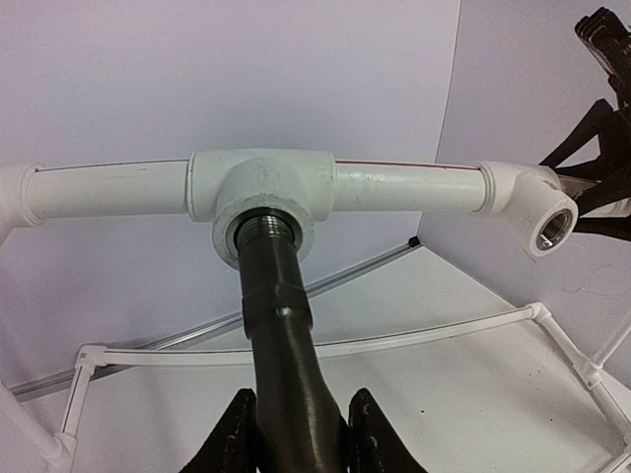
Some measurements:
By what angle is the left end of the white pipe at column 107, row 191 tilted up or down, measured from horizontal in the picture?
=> 4 degrees down
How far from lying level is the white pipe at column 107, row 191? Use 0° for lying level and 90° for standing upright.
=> 1 degree
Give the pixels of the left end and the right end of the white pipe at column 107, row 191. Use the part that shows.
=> column 27, row 197 and column 187, row 186
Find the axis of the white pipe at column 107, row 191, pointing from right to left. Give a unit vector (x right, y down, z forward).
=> x=-0.98, y=0.04, z=-0.19
